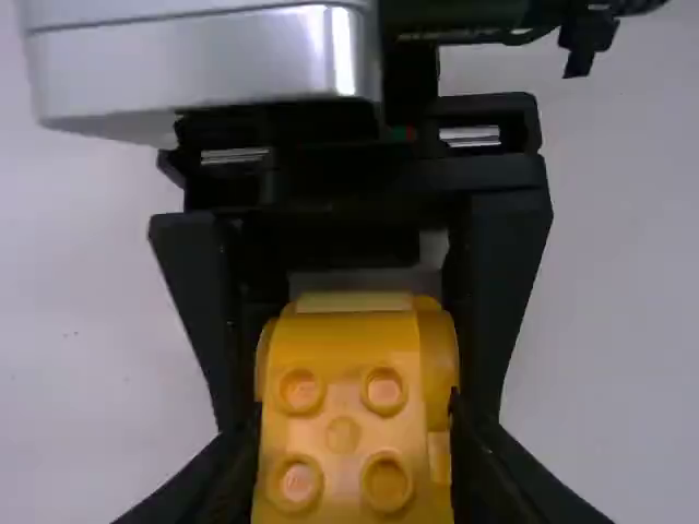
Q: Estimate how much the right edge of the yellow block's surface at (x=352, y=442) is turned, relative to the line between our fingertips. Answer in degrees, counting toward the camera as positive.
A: 1
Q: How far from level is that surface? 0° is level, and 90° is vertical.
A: 10°
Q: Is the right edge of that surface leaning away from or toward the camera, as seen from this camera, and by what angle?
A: toward by 2°
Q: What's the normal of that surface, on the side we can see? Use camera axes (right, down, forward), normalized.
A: (-0.04, -0.41, -0.91)
